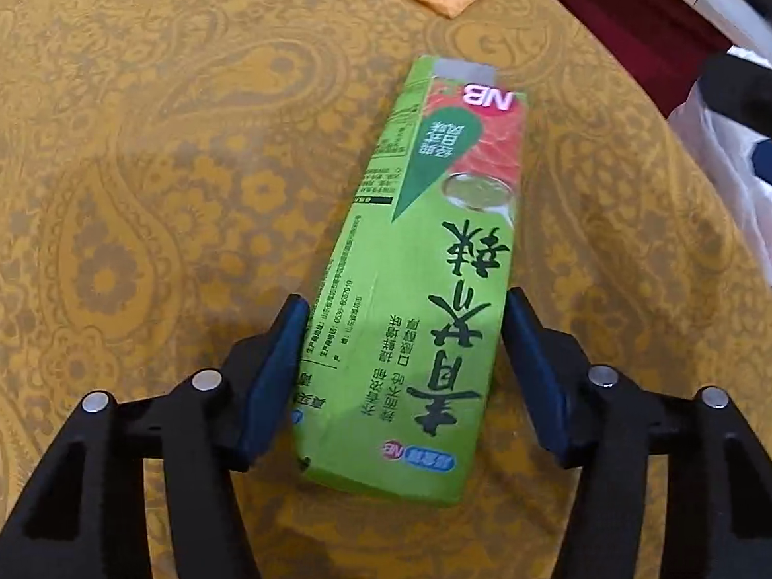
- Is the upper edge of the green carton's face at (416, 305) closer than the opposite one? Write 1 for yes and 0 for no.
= 0
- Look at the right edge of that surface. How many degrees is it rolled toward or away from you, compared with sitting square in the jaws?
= 5 degrees toward me.
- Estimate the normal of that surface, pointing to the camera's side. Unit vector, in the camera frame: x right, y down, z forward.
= (-0.11, -0.39, -0.92)
